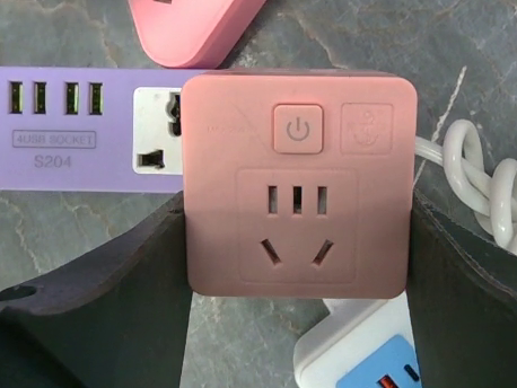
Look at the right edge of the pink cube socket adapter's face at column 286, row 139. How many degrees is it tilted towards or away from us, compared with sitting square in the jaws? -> 0°.
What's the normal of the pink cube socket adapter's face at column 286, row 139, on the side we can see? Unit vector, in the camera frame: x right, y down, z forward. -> (-0.10, 0.12, -0.99)
